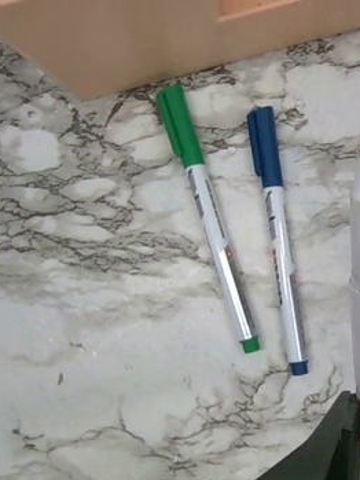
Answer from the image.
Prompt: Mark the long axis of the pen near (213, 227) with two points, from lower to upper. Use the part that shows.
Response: (253, 352) and (168, 85)

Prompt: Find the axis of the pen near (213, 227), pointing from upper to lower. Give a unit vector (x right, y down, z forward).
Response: x=0.27, y=0.95, z=-0.15

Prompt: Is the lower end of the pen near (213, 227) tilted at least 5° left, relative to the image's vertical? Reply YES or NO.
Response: NO

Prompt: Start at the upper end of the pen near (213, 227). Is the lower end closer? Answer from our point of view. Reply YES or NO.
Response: YES

